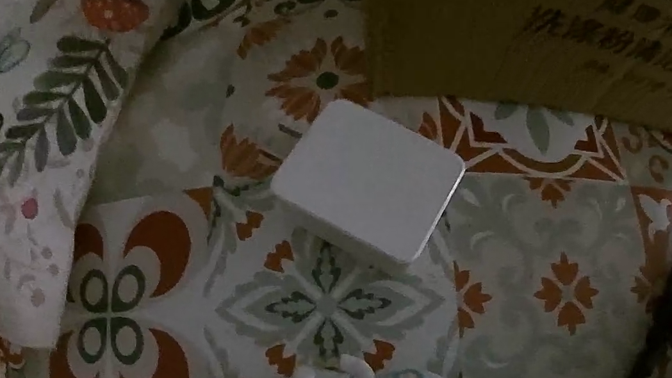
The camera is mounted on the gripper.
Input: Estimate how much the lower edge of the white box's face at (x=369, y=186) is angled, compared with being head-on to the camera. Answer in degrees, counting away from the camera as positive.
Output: -25
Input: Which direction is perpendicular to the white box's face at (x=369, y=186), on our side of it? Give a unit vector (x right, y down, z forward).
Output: x=-0.04, y=-0.41, z=-0.91
